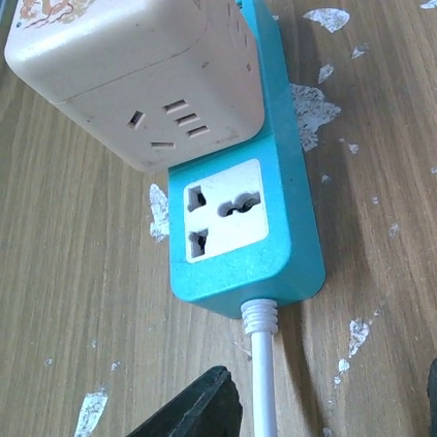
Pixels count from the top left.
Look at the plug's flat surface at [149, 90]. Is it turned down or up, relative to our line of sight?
down

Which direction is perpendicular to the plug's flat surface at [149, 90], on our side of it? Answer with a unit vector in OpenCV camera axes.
x=0.04, y=0.85, z=-0.53

